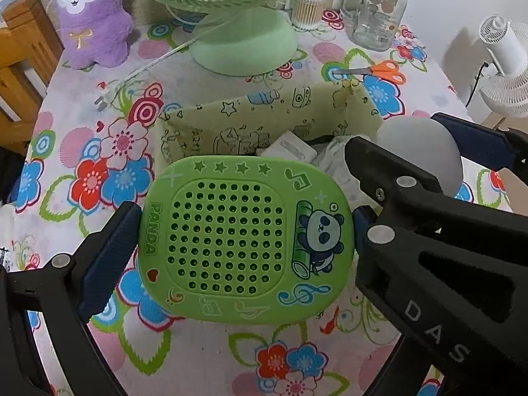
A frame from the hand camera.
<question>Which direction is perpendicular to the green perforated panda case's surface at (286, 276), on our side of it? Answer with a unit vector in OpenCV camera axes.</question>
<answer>[0.05, -0.25, -0.97]</answer>
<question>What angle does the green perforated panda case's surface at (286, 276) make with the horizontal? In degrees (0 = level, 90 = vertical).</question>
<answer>5 degrees</answer>
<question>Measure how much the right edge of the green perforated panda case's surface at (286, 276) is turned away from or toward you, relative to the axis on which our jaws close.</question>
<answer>2 degrees toward</answer>
